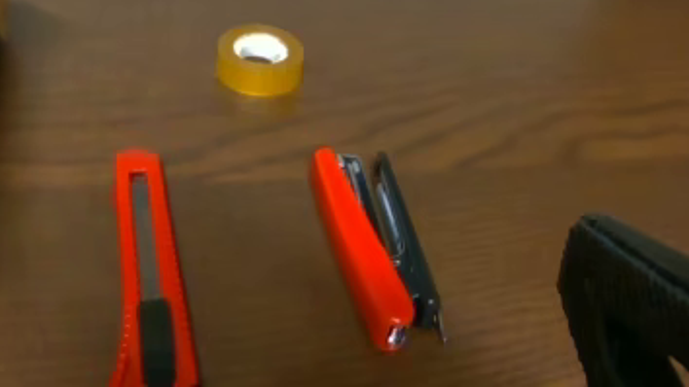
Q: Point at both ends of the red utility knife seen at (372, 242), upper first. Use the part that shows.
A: (328, 146) and (421, 349)
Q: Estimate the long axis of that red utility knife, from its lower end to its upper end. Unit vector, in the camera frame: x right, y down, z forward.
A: [-0.32, -0.73, 0.60]
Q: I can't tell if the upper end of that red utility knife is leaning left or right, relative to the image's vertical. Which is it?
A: left
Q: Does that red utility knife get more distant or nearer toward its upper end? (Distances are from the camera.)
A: more distant
